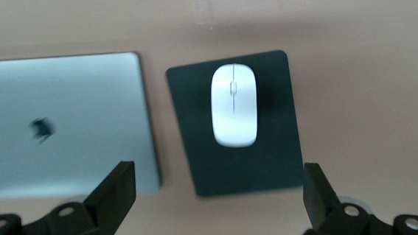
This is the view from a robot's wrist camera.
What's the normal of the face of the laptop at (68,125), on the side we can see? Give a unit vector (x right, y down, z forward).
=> x=-0.16, y=0.43, z=-0.89
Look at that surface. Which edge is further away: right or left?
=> The left edge
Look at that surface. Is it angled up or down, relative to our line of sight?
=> Down
